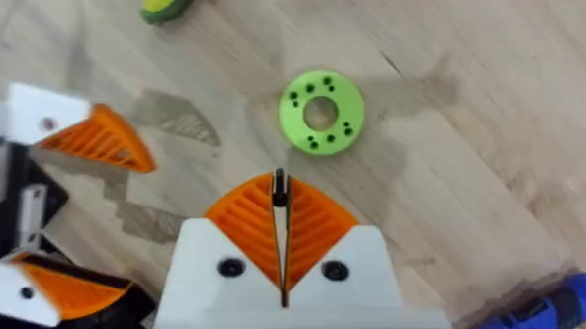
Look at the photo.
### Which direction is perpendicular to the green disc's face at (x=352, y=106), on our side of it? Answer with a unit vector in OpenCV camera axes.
(-0.05, 0.23, -0.97)

